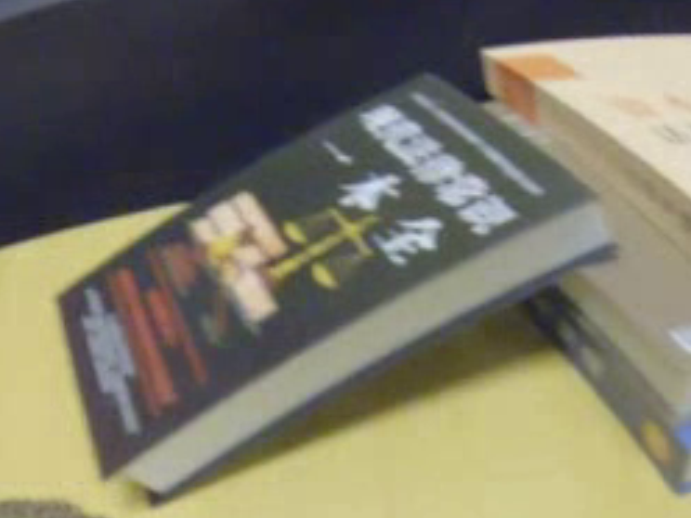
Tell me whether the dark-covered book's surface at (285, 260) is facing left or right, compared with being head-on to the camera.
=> left
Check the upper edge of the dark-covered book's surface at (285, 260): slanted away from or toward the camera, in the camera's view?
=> away
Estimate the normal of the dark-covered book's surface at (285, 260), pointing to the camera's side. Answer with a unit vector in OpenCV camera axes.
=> [-0.47, -0.59, -0.65]
